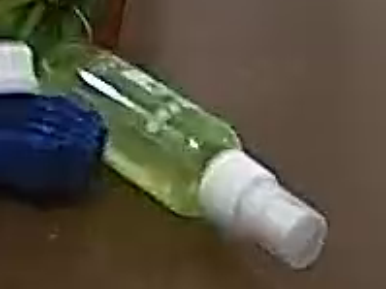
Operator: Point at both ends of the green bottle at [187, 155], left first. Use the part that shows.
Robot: [57, 50] and [314, 262]
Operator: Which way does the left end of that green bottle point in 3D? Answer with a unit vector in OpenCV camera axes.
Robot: x=-0.65, y=-0.49, z=0.57
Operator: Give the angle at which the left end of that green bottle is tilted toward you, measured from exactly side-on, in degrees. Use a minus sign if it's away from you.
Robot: -36
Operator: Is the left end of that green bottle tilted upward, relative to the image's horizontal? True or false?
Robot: True
